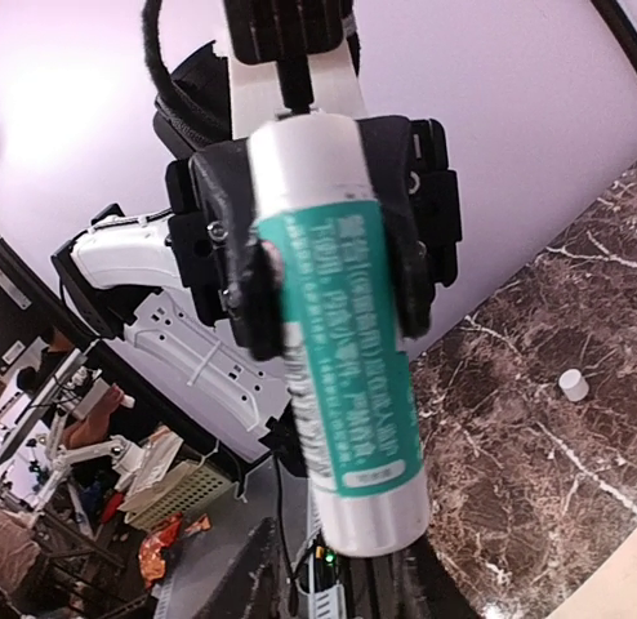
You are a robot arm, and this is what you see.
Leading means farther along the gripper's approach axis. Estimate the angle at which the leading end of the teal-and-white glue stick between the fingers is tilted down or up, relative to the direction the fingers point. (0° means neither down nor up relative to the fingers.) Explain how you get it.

Ends: upper (302,115); lower (381,554)
Axis, lower to upper (right, down, forward): x=-0.18, y=-0.98, z=-0.11
Fingers: x=0.04, y=-0.43, z=0.90
Result: up by 71 degrees

